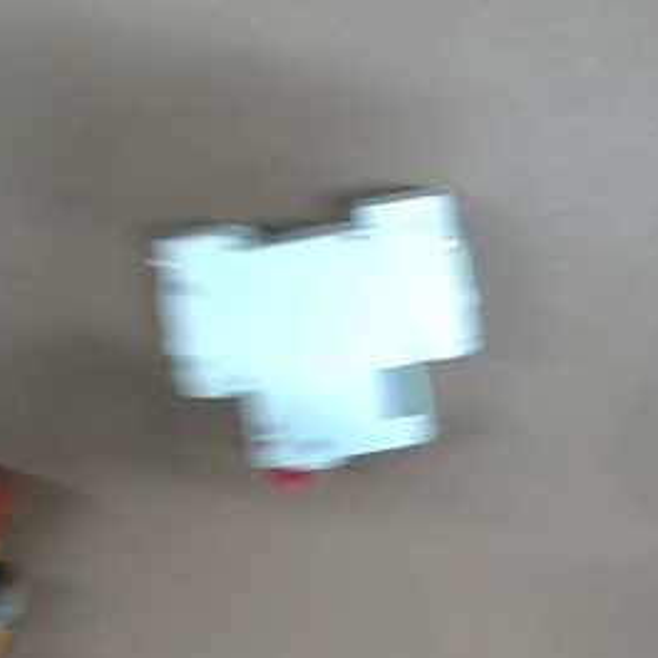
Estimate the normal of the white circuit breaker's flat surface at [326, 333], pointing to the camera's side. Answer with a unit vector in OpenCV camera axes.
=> [-0.01, 0.19, -0.98]
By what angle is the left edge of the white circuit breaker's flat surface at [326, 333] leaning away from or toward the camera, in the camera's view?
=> away from the camera by 1°
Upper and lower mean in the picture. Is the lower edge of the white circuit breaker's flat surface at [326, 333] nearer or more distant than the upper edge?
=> more distant
